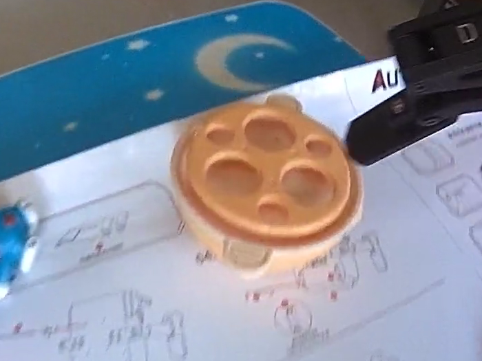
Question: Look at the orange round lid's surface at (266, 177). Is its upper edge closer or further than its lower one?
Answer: further

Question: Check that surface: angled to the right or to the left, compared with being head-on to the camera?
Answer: right

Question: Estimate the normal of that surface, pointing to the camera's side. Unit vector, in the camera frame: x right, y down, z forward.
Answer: x=0.15, y=-0.64, z=-0.76

